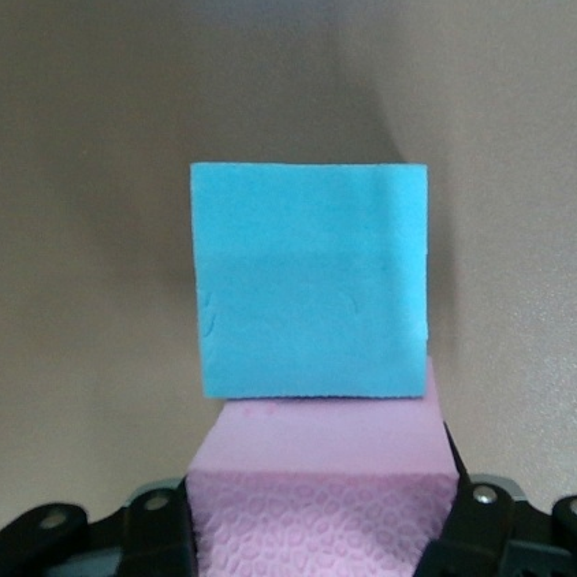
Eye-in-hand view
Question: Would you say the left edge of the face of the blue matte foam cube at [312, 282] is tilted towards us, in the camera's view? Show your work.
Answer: Normal (right, down, forward): [-0.18, 0.21, -0.96]
Result: no

